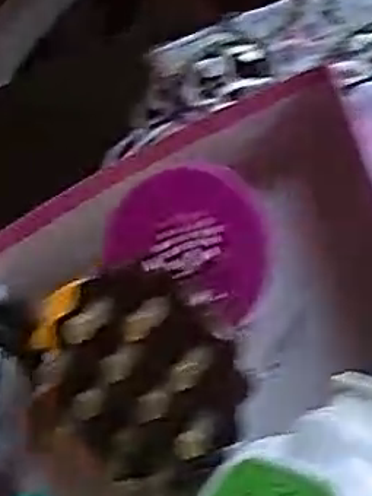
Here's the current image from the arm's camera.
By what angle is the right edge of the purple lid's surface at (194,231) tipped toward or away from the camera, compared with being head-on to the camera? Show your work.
Normal (right, down, forward): (0.00, 0.05, -1.00)
Result: 0 deg
